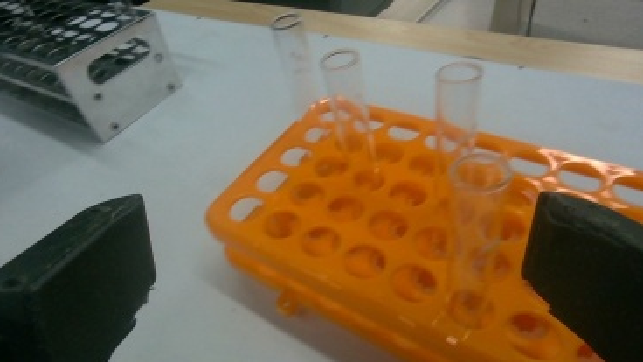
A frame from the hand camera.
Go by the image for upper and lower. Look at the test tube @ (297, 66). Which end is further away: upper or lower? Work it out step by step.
Ends: lower (309, 114); upper (283, 14)
Axis, upper to lower (right, down, forward): x=0.16, y=0.58, z=0.80
Result: The lower end

